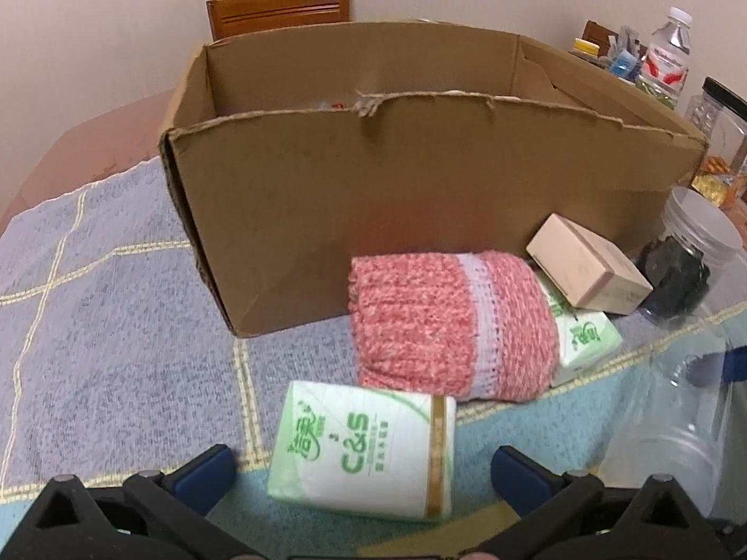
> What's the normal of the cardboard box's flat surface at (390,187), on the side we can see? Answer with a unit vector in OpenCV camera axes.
(0.28, 0.71, -0.65)
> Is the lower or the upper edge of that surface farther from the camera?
Lower.
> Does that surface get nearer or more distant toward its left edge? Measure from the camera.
Nearer.
